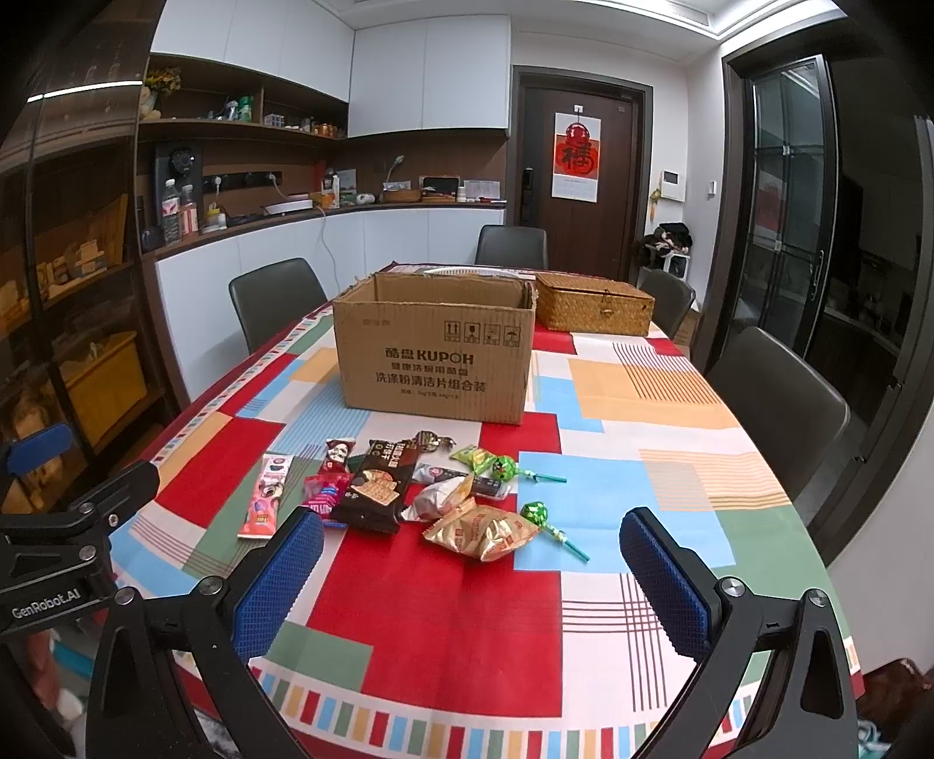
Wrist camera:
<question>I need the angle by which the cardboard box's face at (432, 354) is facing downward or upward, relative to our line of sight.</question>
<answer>Down by 27°.</answer>
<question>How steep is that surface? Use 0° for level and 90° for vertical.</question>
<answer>89°.</answer>
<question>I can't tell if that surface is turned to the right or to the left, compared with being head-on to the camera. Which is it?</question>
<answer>Left.</answer>
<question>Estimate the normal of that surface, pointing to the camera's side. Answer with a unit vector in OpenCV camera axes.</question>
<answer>(-0.14, 0.50, -0.86)</answer>
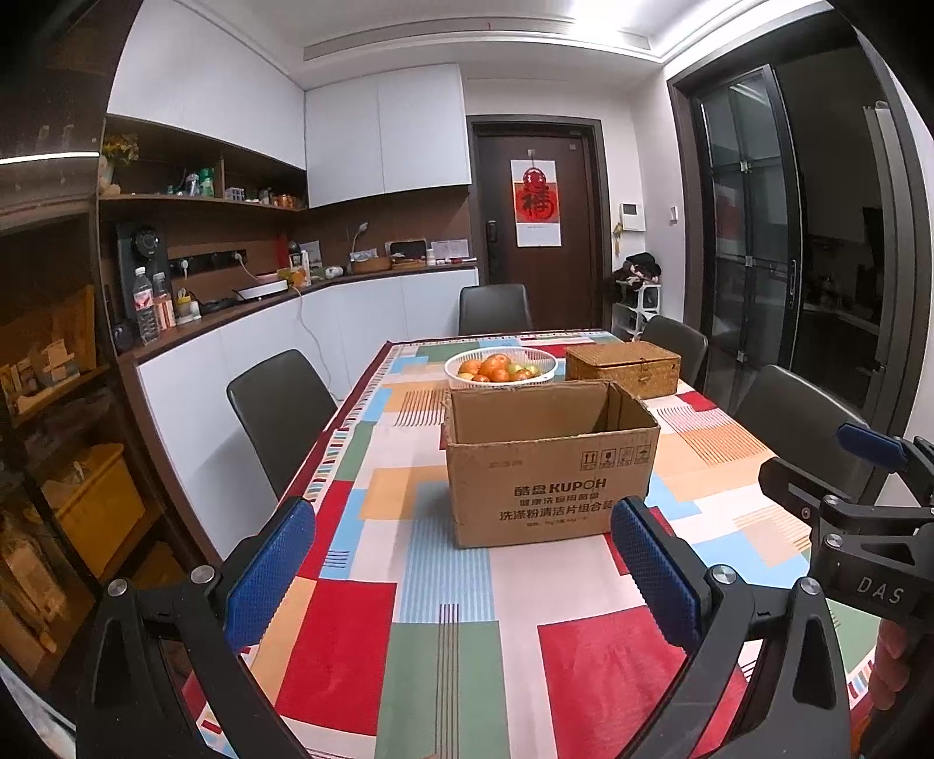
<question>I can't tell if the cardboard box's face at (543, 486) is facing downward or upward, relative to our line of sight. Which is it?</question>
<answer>Down.</answer>
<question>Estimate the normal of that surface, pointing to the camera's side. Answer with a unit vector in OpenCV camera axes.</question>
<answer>(0.01, 0.37, -0.93)</answer>
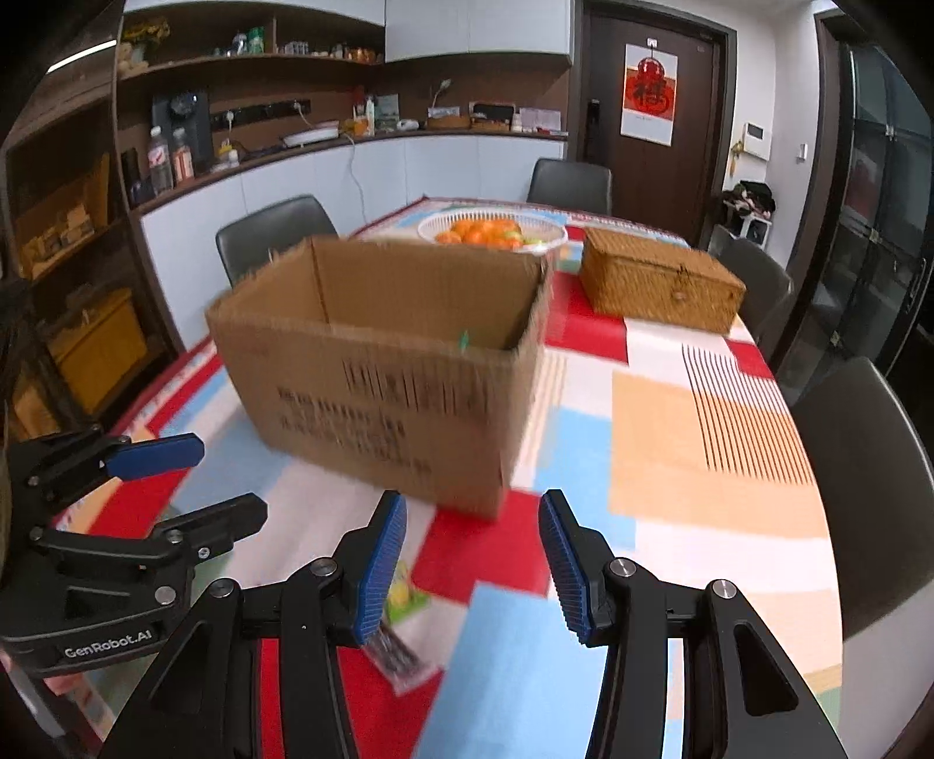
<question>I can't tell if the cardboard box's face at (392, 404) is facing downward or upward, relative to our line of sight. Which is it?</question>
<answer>Down.</answer>
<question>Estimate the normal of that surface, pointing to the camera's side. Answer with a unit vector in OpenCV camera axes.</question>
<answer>(-0.31, 0.63, -0.72)</answer>
